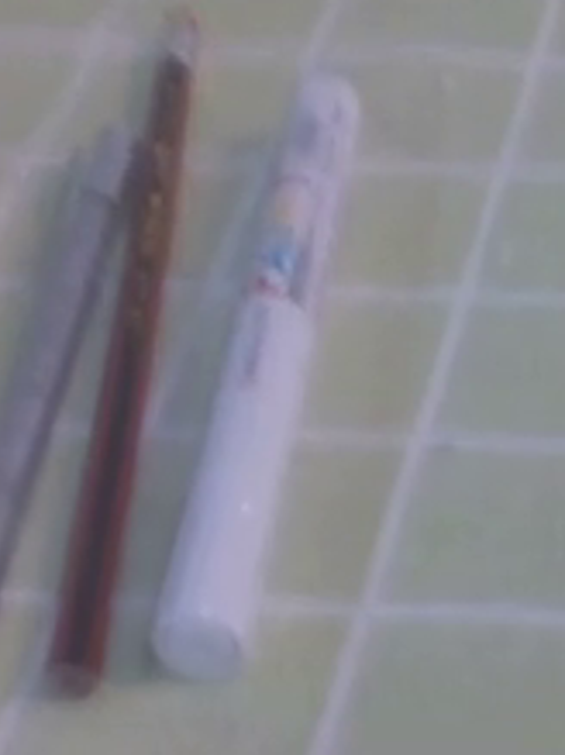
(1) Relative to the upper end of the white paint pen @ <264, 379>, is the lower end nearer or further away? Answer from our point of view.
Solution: nearer
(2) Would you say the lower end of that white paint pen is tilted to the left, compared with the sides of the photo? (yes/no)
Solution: yes
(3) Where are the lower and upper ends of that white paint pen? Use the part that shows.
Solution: <192, 679> and <334, 76>
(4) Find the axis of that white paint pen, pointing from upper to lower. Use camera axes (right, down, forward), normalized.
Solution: [-0.16, 0.68, -0.71]
